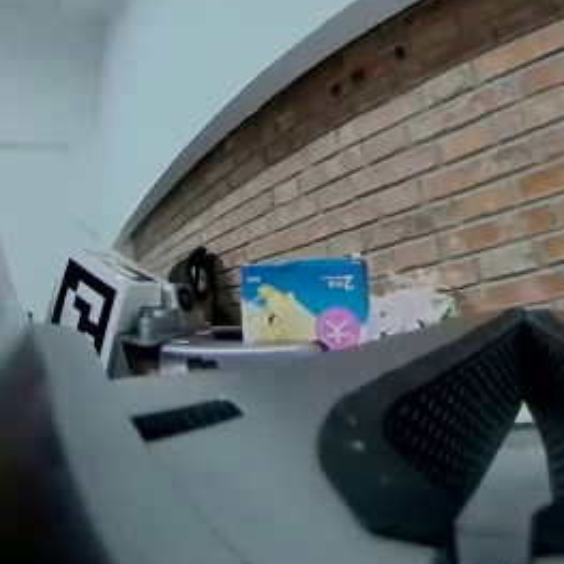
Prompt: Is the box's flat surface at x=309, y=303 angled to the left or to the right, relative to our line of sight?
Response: left

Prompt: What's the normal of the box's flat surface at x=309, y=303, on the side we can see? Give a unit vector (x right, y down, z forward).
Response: (-0.47, 0.03, -0.88)

